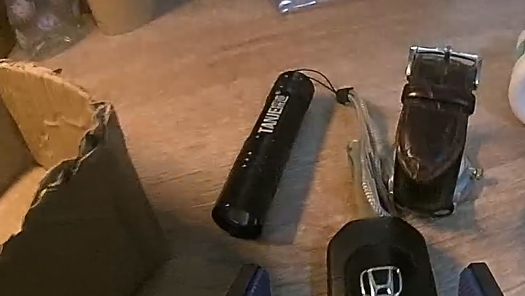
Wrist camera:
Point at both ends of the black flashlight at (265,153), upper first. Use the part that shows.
(303,74) and (229,234)
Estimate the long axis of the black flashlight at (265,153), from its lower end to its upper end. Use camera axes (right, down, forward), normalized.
[0.35, -0.72, 0.60]
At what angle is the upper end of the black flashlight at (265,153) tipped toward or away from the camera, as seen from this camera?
Away from the camera by 38 degrees
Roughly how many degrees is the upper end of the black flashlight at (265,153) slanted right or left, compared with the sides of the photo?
Right by 25 degrees
